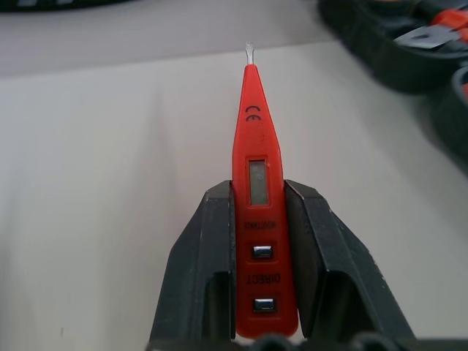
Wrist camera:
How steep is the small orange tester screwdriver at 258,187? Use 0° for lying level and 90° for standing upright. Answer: 7 deg
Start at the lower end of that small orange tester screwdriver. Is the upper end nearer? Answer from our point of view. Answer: no
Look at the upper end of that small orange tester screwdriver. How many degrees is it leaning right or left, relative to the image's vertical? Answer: left by 4 deg
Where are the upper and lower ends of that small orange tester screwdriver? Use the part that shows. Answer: 249,43 and 268,338
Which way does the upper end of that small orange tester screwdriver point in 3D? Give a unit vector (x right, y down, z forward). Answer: [-0.01, -0.87, 0.50]
